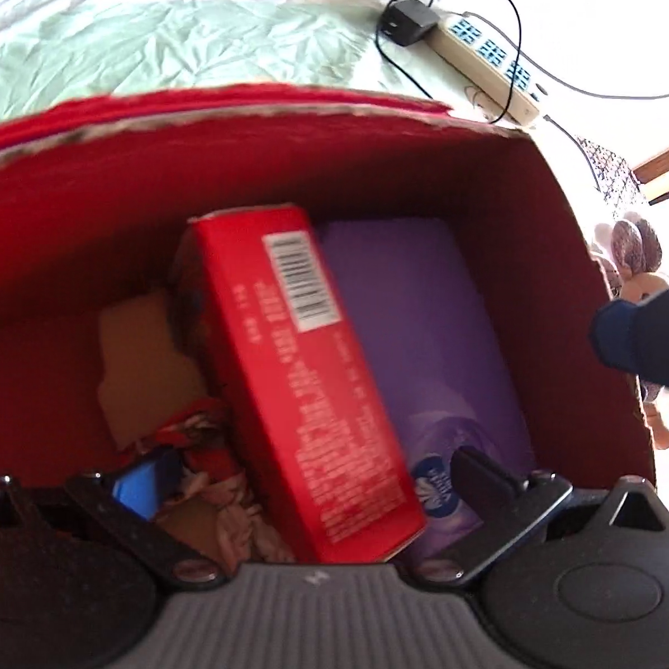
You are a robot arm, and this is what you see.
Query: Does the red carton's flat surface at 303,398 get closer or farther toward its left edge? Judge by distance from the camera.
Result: Closer.
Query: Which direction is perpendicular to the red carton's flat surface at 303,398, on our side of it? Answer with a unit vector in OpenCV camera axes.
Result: (0.49, -0.27, -0.83)
